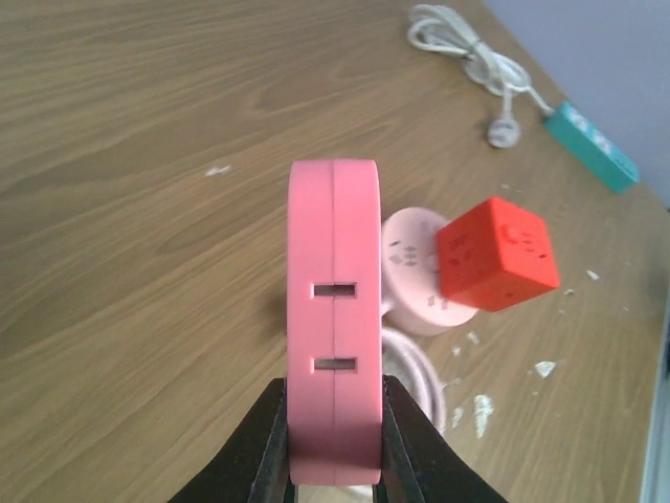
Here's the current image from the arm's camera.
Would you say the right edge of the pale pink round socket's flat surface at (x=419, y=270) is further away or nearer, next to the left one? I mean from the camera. further away
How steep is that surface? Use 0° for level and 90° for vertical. 0°
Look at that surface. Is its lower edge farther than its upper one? no
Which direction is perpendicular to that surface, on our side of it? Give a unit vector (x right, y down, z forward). (0.46, -0.42, -0.78)
